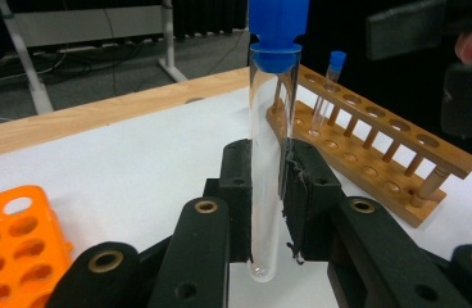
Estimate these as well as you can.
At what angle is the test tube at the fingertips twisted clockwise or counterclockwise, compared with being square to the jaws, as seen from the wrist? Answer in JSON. {"direction": "none", "degrees": 0}
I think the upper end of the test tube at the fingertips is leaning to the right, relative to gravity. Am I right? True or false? False.
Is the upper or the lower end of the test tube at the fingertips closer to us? Upper.
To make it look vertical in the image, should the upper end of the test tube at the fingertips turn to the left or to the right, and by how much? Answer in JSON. {"turn": "left", "degrees": 3}
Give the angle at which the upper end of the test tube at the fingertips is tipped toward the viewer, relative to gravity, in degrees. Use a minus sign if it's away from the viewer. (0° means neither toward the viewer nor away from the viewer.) -9
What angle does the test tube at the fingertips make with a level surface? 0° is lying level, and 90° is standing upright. 77 degrees.
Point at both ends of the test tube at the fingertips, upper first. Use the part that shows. 274,44 and 262,281
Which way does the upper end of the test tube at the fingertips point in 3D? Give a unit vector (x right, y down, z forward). [-0.01, -0.87, -0.50]
